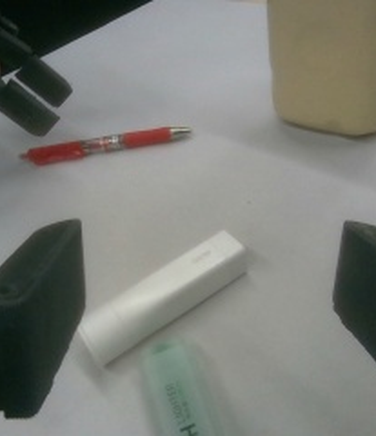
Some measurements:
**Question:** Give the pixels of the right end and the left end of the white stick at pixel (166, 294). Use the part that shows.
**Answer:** (243, 245) and (86, 347)

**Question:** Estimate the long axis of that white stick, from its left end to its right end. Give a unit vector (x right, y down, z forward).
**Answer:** [0.81, -0.48, 0.33]

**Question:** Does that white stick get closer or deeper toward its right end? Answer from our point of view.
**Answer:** deeper

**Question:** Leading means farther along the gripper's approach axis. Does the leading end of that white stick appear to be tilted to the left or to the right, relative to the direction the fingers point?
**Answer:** to the right

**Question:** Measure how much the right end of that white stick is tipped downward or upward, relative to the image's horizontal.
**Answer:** 33° upward

